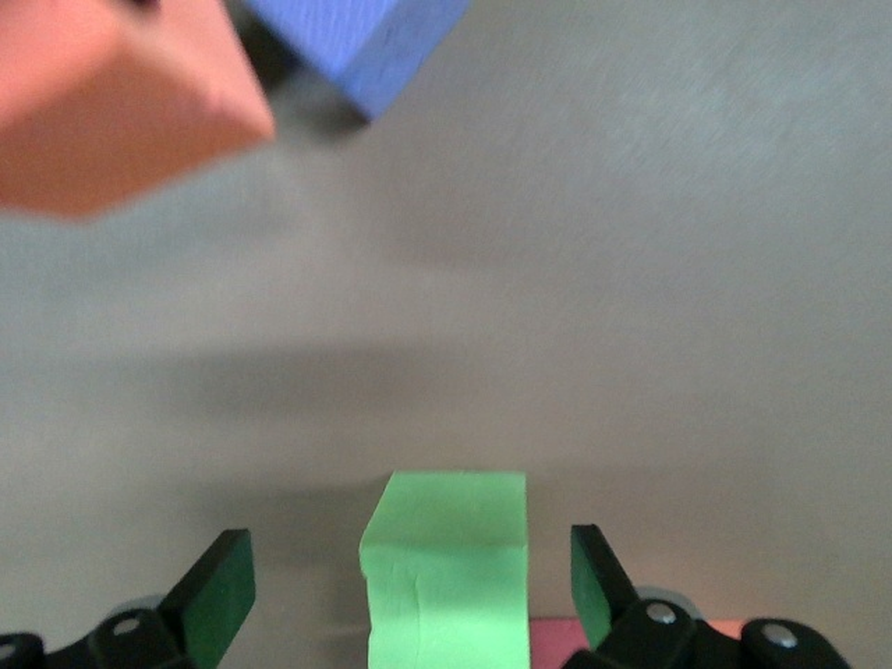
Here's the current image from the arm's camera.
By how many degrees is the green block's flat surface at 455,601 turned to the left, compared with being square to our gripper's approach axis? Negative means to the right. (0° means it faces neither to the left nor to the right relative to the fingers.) 7
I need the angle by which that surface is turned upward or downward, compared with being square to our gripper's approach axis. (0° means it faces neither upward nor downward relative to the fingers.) 1 deg down
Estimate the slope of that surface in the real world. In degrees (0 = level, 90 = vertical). 3 deg
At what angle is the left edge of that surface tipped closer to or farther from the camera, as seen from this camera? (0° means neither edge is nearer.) 7 deg farther
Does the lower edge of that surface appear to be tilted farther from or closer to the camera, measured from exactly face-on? Farther
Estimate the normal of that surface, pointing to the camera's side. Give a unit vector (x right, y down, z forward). (-0.12, 0.13, -0.98)
